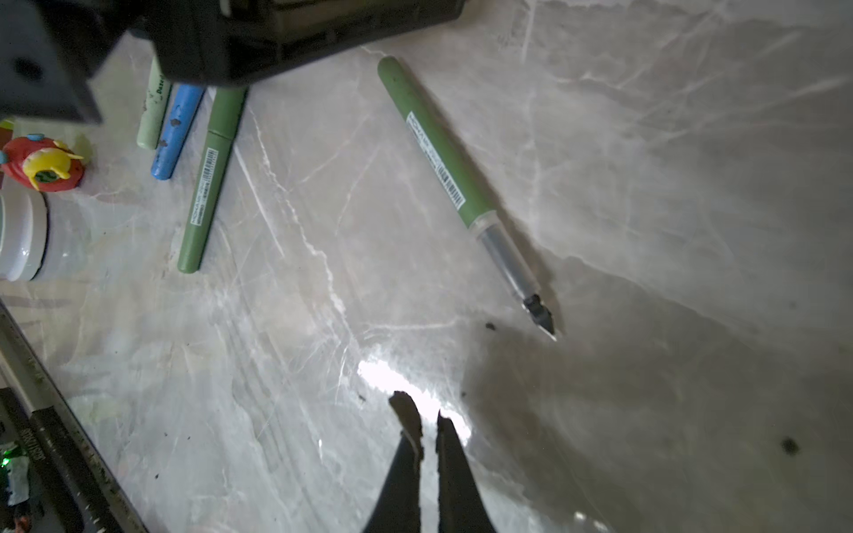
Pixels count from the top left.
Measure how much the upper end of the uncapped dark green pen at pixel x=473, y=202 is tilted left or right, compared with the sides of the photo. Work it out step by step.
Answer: Ends: upper x=383, y=56; lower x=555, y=339
Result: 31° left.
